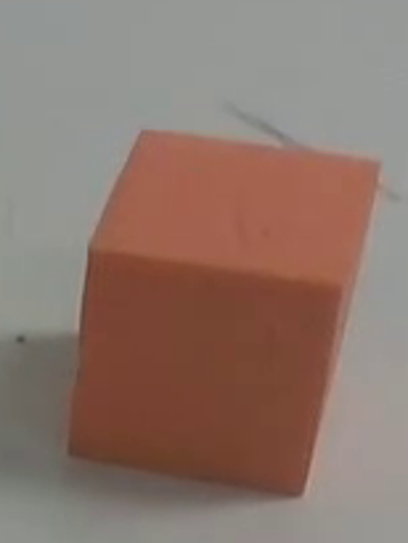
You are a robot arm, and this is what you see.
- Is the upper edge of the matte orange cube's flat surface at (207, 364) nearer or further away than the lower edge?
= Nearer
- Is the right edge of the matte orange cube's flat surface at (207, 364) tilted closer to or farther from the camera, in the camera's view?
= Closer to the camera
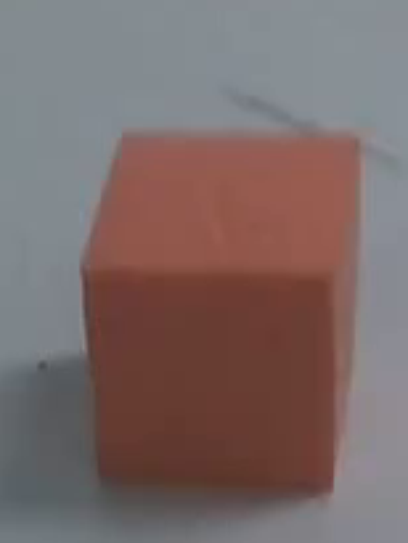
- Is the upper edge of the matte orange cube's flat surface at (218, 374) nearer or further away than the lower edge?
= Nearer
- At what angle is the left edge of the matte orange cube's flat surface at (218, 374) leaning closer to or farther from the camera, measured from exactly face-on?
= 9 deg farther from the camera
